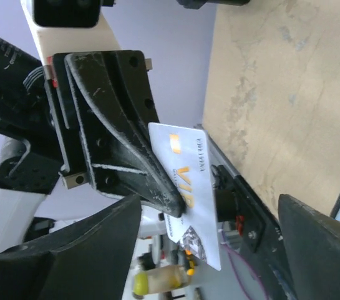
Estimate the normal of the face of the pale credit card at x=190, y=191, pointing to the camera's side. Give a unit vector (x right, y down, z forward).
x=-0.80, y=0.29, z=-0.53
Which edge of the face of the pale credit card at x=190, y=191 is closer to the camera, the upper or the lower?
Upper
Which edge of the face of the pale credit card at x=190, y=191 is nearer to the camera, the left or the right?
Right
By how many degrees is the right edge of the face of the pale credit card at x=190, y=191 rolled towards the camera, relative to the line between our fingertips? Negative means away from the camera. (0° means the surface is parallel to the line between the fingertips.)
45
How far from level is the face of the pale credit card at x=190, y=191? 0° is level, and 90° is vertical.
25°
